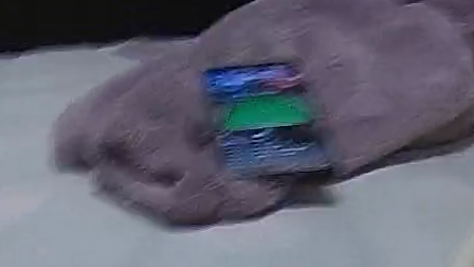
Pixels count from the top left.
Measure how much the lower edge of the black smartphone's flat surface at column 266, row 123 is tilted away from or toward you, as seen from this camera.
toward me by 54°

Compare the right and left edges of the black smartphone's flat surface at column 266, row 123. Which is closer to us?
the left edge

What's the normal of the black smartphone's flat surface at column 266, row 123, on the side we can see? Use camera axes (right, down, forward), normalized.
[0.11, -0.80, -0.59]

